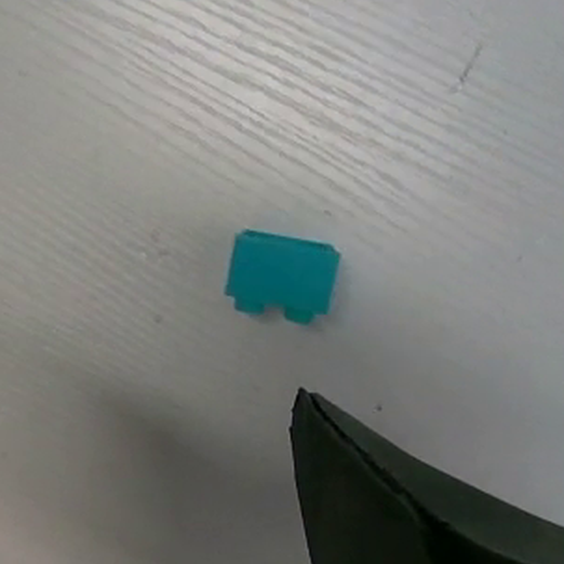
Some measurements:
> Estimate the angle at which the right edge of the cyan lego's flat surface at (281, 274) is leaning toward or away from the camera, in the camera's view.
1 deg toward
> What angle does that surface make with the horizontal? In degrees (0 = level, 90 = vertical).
1 deg
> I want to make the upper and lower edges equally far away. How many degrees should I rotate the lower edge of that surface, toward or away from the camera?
turn it 6 deg toward the camera
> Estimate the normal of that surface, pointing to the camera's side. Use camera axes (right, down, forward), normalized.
[-0.02, 0.12, -0.99]
